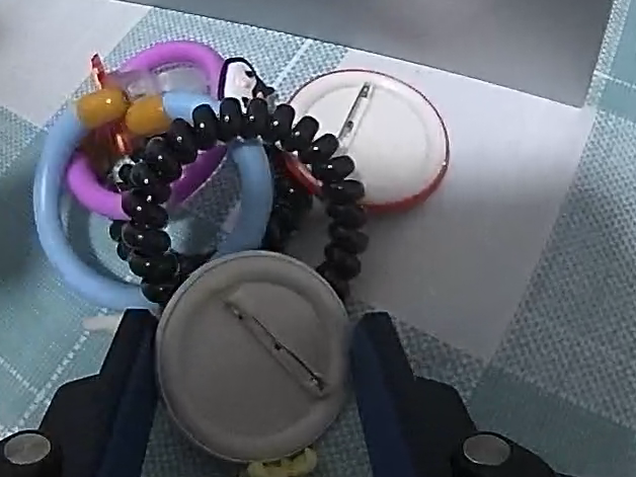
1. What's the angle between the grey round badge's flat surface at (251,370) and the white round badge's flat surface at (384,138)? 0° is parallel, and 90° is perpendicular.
18°
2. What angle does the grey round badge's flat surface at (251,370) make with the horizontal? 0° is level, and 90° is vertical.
20°
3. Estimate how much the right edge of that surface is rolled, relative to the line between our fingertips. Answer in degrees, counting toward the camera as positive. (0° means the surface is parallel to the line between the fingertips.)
-1
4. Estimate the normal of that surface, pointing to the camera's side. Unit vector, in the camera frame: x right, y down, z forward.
(0.12, -0.21, -0.97)
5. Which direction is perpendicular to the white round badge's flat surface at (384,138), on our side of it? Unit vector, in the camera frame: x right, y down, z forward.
(-0.10, -0.42, -0.90)
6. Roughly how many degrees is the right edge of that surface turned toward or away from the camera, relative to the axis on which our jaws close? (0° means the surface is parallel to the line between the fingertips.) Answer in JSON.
{"direction": "toward", "degrees": 11}
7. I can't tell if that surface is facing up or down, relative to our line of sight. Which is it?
up
